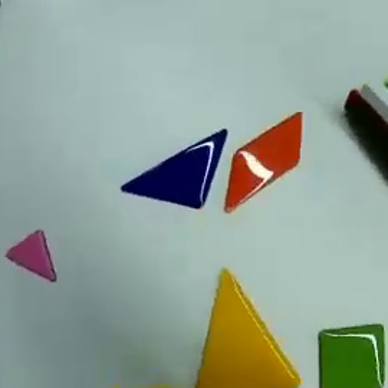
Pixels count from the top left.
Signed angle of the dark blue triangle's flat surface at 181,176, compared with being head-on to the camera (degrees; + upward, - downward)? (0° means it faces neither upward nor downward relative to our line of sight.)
24
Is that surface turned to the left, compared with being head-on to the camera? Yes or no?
yes
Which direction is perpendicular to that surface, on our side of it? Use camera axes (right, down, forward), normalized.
(-0.15, -0.34, -0.93)
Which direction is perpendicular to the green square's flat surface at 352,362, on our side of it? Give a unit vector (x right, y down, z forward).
(-0.16, -0.34, -0.93)
